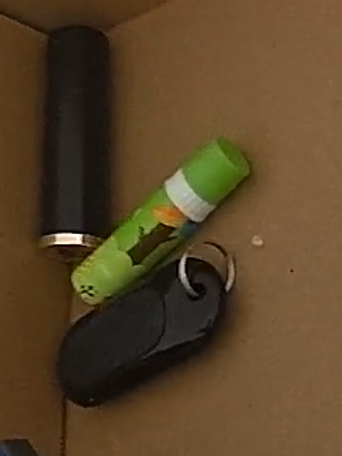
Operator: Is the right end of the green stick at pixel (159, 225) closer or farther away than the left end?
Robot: Closer
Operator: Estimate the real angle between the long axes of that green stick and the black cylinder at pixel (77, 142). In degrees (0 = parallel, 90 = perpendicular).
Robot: 60 deg
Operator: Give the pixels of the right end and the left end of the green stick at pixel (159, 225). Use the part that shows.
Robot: (238, 147) and (78, 301)
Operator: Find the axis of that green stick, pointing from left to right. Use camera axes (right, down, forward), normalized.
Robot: [0.69, -0.64, -0.34]
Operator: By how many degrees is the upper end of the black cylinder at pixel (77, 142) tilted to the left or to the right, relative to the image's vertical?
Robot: To the right by 2 deg
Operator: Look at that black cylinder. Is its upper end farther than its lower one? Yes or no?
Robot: Yes
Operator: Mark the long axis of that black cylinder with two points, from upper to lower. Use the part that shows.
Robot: (79, 25) and (72, 260)
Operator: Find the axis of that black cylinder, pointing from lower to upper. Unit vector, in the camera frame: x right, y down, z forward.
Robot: [0.01, -0.95, 0.32]
